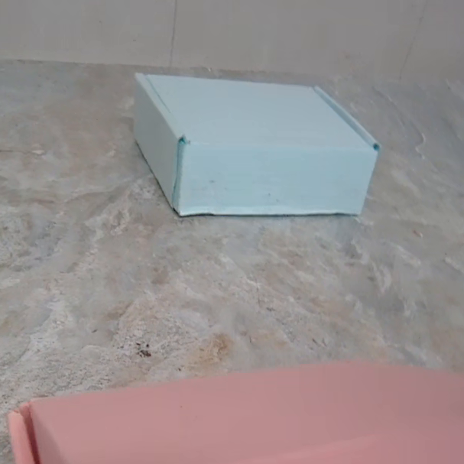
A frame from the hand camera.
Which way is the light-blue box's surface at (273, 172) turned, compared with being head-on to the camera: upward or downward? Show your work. Normal (right, down, forward): x=0.39, y=0.34, z=-0.86
Result: Downward.
